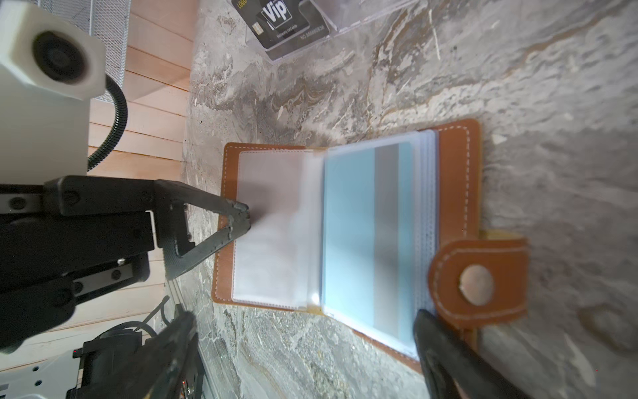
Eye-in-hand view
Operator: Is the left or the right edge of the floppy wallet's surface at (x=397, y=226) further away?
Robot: left
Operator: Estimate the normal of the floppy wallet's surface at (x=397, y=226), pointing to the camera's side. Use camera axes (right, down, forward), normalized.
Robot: (-0.66, -0.02, -0.75)
